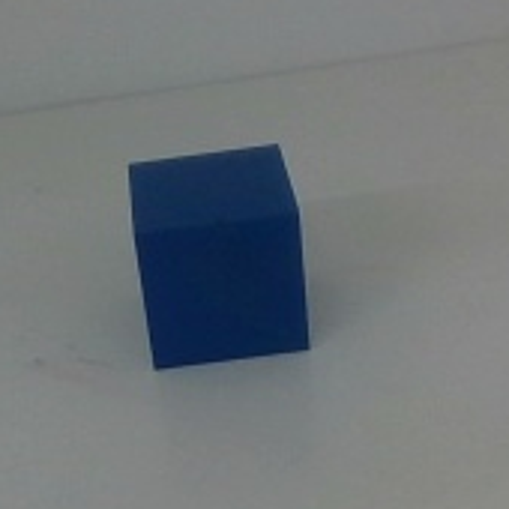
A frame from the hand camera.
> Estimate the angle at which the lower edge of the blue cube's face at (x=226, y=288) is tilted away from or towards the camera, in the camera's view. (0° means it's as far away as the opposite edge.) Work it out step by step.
Normal (right, down, forward): x=0.13, y=0.54, z=-0.83
Result: 35° away
